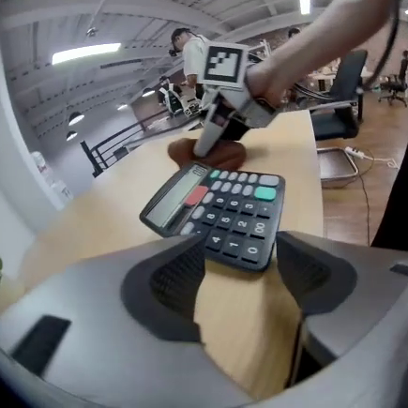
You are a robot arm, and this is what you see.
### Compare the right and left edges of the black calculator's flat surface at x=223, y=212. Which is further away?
The left edge.

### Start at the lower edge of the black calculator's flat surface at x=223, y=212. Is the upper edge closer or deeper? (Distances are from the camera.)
Deeper.

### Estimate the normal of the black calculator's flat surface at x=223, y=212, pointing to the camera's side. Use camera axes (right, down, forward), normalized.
(-0.30, -0.56, -0.77)

